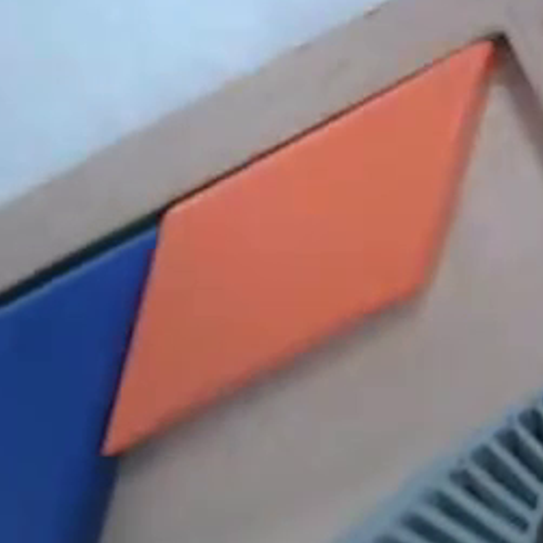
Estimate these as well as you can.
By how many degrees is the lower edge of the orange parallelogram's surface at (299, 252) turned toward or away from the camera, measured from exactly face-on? 12 degrees away
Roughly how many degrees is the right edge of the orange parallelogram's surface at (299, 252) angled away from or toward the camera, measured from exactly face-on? 16 degrees toward
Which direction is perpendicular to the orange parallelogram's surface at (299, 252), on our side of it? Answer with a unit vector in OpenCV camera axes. [-0.29, 0.22, -0.93]
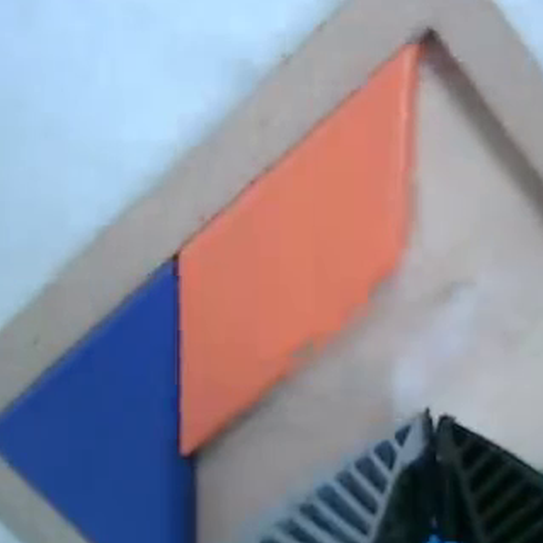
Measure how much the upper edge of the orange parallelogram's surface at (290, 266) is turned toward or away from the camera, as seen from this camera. 14 degrees toward
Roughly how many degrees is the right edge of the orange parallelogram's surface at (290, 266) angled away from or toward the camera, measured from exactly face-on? 14 degrees toward
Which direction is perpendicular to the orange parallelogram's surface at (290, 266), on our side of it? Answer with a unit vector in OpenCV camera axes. [-0.26, 0.23, -0.94]
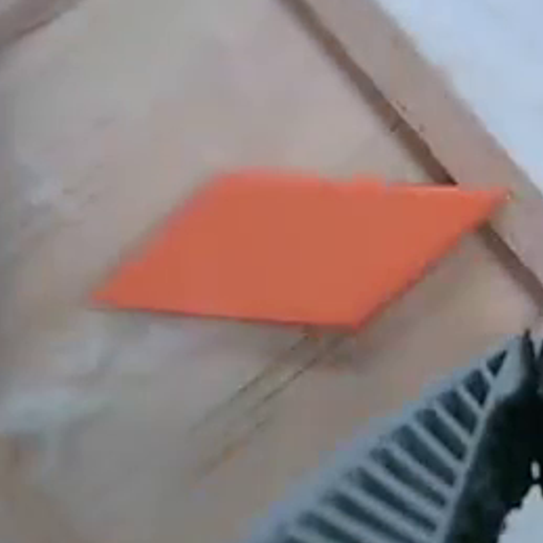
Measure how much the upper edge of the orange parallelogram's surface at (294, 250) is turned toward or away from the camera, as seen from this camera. 7 degrees toward
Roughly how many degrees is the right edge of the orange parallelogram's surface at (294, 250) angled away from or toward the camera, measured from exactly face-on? 16 degrees toward
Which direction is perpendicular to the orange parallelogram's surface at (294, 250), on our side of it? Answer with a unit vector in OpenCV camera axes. [-0.29, 0.14, -0.95]
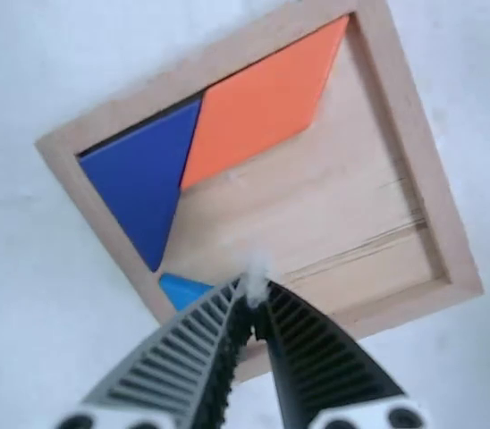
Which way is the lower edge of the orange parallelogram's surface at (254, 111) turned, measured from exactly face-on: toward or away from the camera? away
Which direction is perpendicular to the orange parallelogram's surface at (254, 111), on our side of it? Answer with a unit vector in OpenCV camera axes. [-0.03, 0.43, -0.90]
